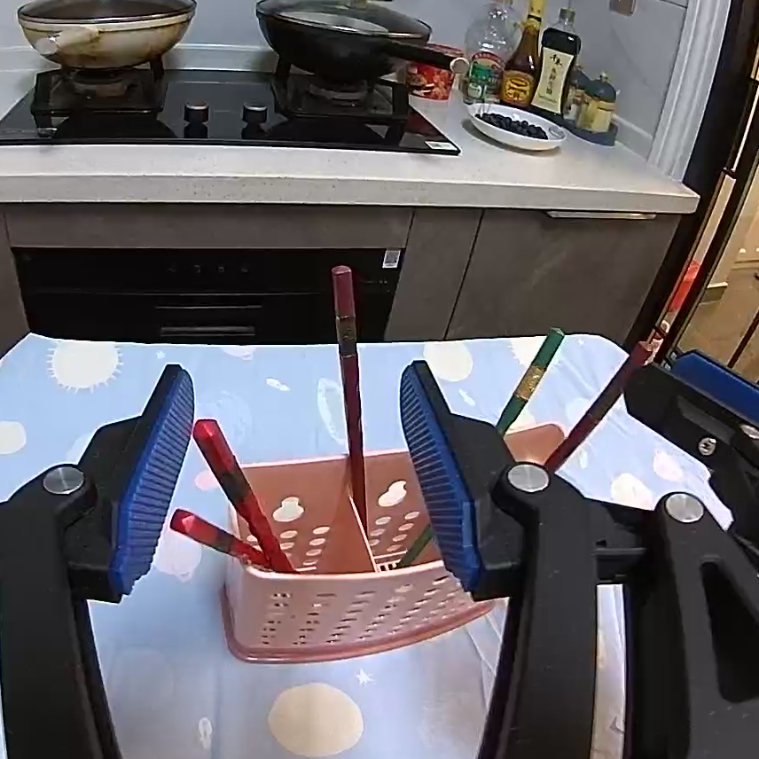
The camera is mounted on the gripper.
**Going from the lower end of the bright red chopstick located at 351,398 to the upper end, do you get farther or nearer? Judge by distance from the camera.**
nearer

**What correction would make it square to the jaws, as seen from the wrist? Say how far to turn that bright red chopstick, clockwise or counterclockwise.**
turn it clockwise by 7°

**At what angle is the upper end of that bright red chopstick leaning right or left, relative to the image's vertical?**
left by 5°

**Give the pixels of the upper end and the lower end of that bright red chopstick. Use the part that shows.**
340,266 and 361,529

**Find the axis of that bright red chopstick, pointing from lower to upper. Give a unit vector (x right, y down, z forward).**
[-0.05, -0.86, -0.51]

